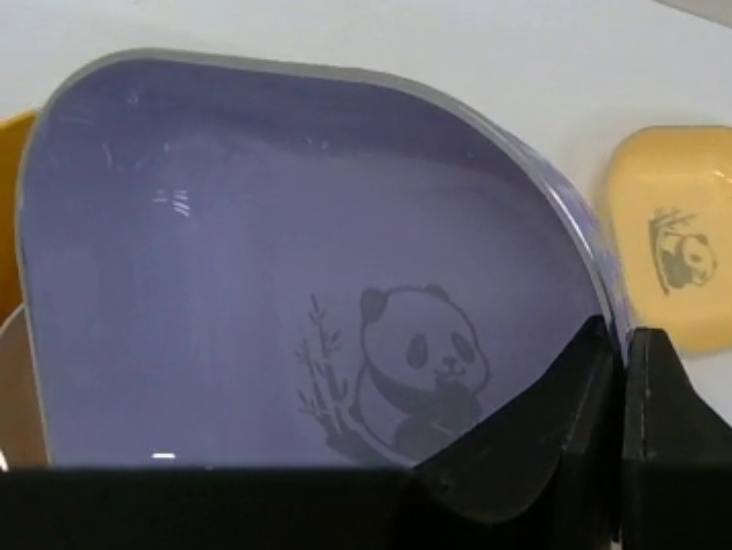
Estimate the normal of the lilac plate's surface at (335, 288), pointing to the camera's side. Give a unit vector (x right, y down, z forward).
x=-0.48, y=0.22, z=-0.85

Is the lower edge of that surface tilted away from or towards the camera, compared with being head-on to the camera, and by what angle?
away by 16 degrees

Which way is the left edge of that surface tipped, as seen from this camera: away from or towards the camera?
away

